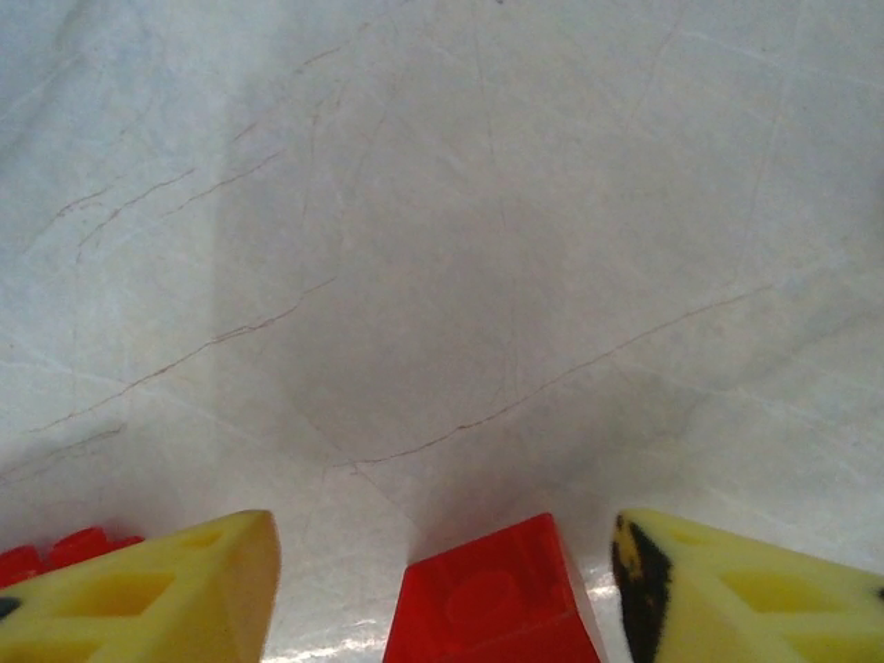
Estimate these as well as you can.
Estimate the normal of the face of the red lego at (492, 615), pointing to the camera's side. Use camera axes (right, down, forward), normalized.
(-0.41, -0.91, -0.09)

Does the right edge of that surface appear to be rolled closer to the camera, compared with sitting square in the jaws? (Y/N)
Y

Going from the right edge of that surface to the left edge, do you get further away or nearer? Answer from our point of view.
Further away

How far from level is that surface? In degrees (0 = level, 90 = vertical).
90 degrees

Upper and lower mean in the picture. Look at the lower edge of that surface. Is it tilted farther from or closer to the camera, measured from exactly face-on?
Closer to the camera

